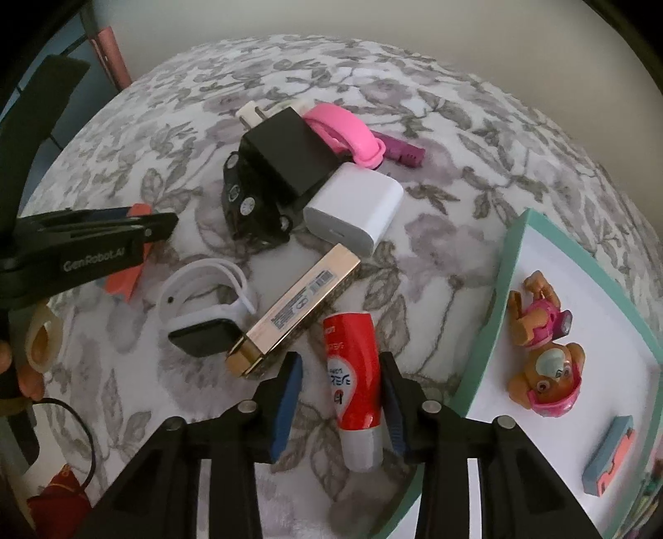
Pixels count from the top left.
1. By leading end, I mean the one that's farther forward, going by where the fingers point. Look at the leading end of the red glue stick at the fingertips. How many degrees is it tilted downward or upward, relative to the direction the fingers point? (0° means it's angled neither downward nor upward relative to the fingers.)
65° up
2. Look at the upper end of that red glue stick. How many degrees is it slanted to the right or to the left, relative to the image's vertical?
7° left
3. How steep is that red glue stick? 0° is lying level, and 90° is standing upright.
8°
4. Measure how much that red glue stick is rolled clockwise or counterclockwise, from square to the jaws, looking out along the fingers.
8° CCW
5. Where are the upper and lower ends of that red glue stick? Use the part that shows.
(345, 312) and (365, 471)
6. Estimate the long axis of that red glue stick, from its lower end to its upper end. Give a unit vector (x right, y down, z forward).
[-0.12, -0.96, 0.26]
